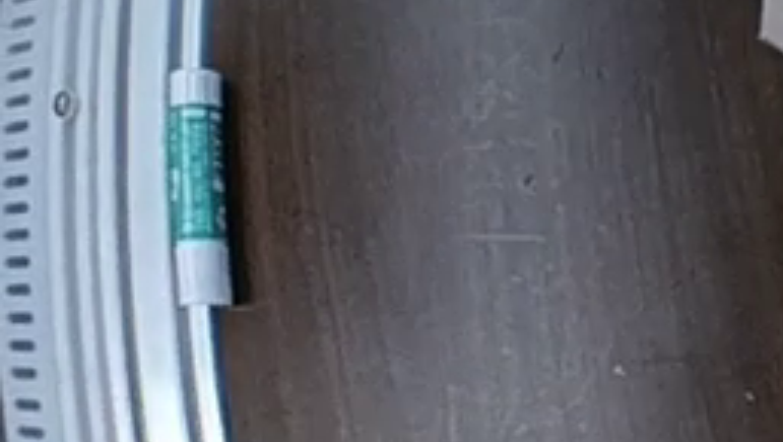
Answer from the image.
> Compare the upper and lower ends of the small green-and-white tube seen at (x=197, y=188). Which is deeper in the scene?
Upper.
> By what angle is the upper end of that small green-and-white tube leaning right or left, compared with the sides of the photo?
Left by 3°.
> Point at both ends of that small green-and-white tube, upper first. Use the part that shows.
(x=195, y=71) and (x=205, y=305)
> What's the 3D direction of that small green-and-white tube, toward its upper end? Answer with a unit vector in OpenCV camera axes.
x=-0.07, y=-0.99, z=0.11
